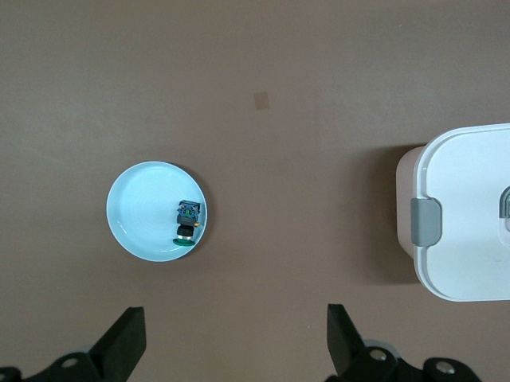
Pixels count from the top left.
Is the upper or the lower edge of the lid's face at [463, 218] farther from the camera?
Lower
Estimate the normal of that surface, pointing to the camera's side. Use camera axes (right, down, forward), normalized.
[-0.04, 0.12, -0.99]
